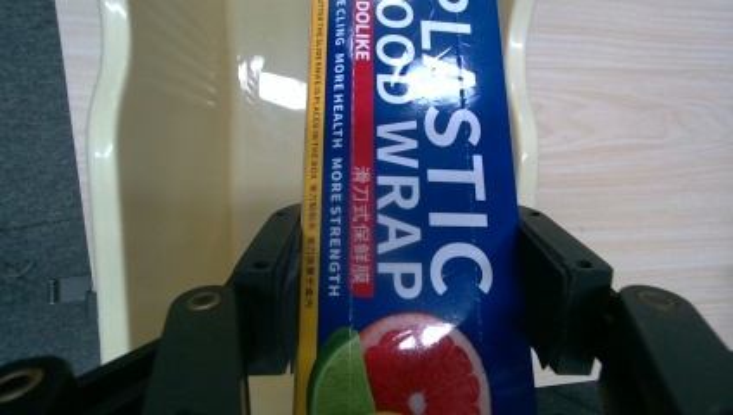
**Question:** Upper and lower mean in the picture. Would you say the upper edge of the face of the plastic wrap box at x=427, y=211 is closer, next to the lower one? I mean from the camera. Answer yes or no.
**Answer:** No

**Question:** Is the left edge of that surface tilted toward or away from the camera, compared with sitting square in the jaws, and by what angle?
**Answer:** Toward by 5°

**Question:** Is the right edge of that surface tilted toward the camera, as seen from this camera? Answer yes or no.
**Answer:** No

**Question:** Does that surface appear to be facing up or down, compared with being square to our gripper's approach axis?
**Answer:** Up

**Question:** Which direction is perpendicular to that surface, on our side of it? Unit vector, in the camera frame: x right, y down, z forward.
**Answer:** [0.09, -0.27, -0.96]

